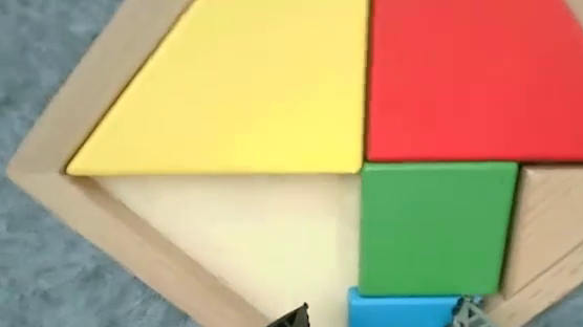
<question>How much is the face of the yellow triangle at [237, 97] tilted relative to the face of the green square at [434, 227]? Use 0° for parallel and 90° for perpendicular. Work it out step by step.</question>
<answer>Normal (right, down, forward): (-0.12, 0.19, -0.97)
Other normal: (-0.09, 0.31, -0.95)
Result: 7°</answer>
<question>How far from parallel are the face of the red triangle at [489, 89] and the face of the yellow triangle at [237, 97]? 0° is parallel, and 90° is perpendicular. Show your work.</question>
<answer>Normal (right, down, forward): (-0.09, 0.22, -0.97)
Other normal: (-0.12, 0.19, -0.97)
Result: 3°</answer>
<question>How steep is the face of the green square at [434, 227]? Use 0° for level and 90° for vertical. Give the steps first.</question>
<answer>Normal (right, down, forward): (-0.09, 0.31, -0.95)
Up: (-0.10, 0.26, -0.96)
Result: 3°</answer>
